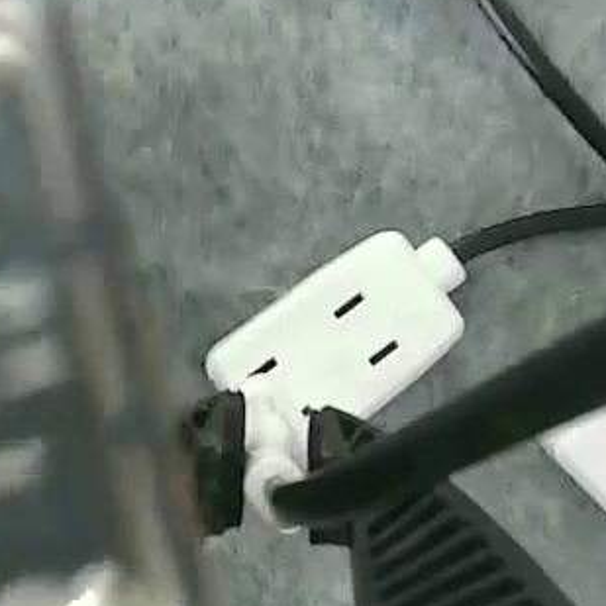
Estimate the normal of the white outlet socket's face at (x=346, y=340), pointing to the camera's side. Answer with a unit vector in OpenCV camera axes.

(-0.04, -0.09, -1.00)

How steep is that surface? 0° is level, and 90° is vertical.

7°

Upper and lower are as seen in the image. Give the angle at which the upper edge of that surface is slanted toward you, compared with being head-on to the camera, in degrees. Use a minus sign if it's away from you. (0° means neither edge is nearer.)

-3

